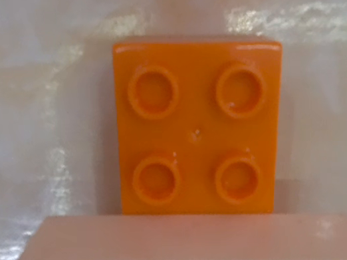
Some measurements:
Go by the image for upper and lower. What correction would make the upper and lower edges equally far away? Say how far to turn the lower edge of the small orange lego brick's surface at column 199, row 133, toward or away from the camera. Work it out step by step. Normal (right, down, forward): (0.00, 0.21, -0.98)
Result: Turn it toward the camera by 12°.
